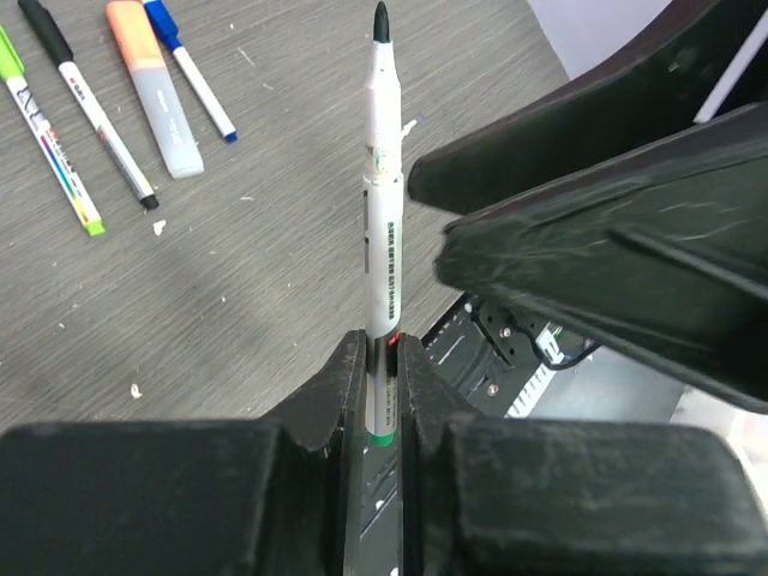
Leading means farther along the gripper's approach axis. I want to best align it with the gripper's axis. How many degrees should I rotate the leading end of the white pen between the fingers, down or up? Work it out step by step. Ends: upper (383, 3); lower (379, 445)
Axis, lower to upper (right, down, forward): (0.01, -0.84, -0.55)
Fingers: (0.00, -0.77, 0.64)
Result: turn it 73 degrees down
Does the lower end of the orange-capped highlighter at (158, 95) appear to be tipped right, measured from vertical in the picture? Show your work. Ends: lower (190, 176); upper (119, 0)
Result: yes
